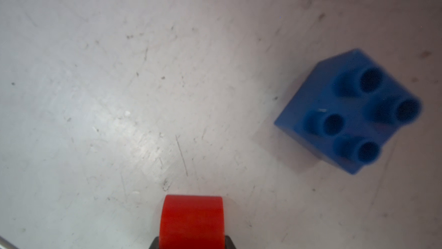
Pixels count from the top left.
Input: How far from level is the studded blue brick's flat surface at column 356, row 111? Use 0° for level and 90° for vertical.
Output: 4°.
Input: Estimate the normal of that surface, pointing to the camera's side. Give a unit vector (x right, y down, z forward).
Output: x=0.03, y=0.10, z=-0.99
